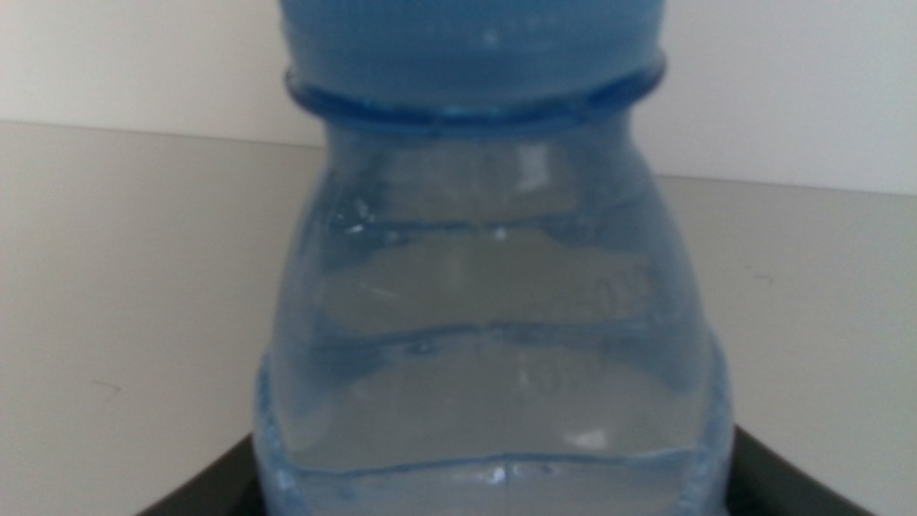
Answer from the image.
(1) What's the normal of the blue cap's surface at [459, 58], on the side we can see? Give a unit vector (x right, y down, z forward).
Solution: (-0.28, 0.67, -0.69)
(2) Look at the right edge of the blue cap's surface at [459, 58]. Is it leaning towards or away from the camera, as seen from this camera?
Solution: Towards the camera.
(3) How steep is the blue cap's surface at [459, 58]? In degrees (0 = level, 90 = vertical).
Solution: 80°.
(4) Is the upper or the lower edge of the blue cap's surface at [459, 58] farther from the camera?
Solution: The lower edge.
